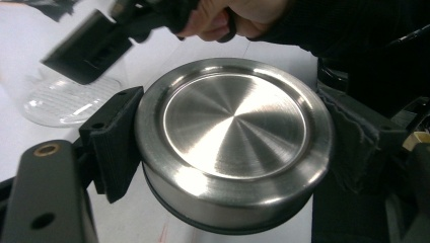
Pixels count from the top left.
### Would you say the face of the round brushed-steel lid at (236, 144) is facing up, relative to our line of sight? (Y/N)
Y

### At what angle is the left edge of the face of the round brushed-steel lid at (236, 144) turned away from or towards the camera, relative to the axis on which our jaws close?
1 degree towards the camera

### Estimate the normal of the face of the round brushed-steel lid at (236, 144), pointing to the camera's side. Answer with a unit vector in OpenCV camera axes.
(0.01, -0.64, -0.77)

